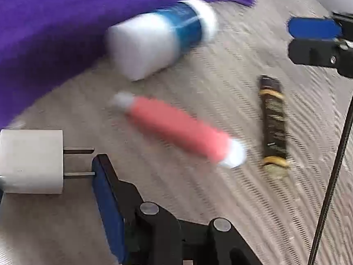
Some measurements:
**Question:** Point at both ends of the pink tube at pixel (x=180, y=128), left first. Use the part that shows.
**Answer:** (x=115, y=95) and (x=244, y=161)

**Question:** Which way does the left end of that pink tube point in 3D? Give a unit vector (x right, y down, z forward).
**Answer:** (-0.88, -0.44, -0.19)

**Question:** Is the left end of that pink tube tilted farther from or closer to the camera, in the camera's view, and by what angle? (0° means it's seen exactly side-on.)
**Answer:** 12° closer to the camera.

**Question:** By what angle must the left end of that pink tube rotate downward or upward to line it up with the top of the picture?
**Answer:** Turn it 27° downward.

